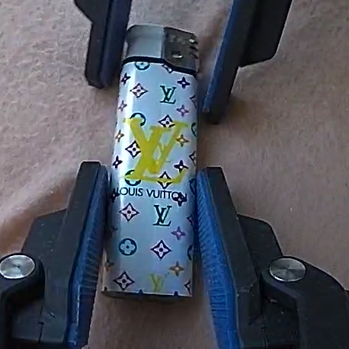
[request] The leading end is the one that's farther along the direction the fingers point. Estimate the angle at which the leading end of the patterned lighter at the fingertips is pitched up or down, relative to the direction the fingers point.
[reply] Up by 42 degrees.
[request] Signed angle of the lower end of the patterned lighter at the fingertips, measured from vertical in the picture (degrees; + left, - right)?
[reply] 3
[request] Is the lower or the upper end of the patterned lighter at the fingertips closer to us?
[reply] Lower.
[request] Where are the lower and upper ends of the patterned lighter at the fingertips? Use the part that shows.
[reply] (146, 299) and (162, 25)
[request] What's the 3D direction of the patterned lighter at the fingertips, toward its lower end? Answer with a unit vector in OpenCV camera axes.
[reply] x=-0.04, y=0.95, z=-0.32
